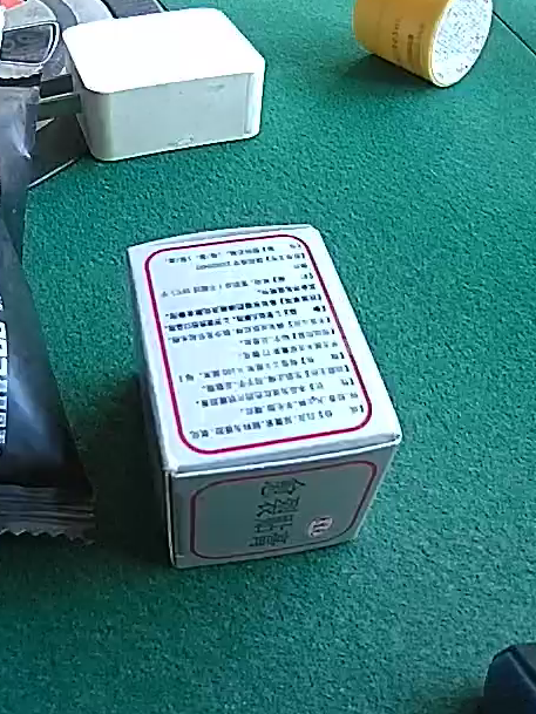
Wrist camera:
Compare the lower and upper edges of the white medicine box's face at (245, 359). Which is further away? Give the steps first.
Normal (right, down, forward): [0.08, -0.60, -0.80]
Result: The upper edge
